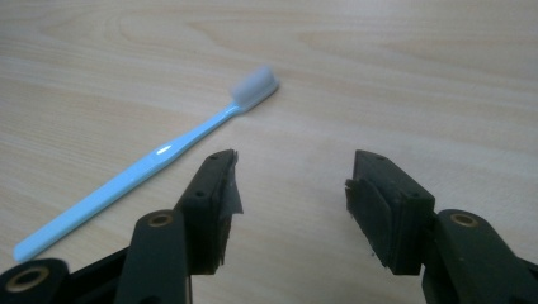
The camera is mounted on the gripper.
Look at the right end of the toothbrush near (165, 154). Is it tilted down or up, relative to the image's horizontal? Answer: Up.
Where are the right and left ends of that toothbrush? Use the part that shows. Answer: (276, 77) and (13, 258)
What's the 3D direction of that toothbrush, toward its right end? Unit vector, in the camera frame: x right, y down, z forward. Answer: (0.82, -0.57, 0.00)
